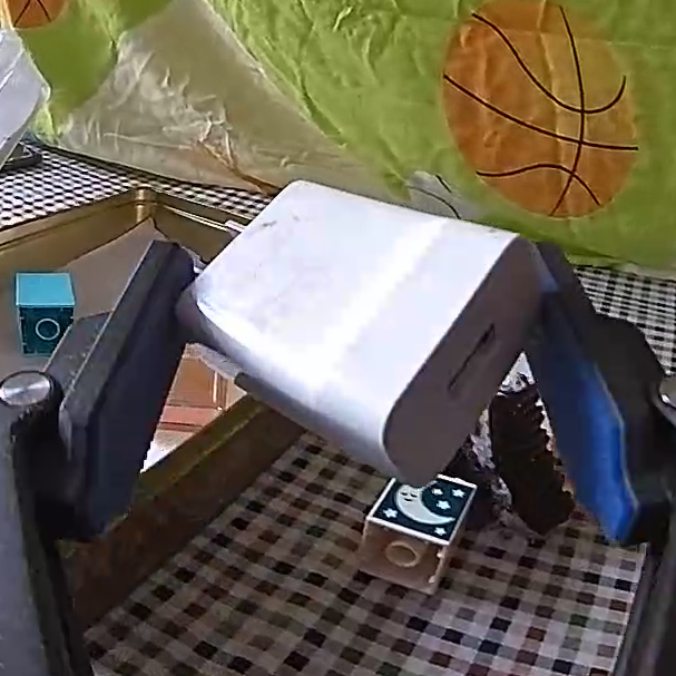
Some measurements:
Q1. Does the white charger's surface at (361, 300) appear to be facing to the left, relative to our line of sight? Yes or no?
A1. yes

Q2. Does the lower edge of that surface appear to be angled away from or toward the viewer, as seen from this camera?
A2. toward the viewer

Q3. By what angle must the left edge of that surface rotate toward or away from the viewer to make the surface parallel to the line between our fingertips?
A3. turn it toward the viewer by 21°

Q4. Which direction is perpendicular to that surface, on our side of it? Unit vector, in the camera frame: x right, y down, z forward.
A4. (-0.37, -0.58, -0.73)

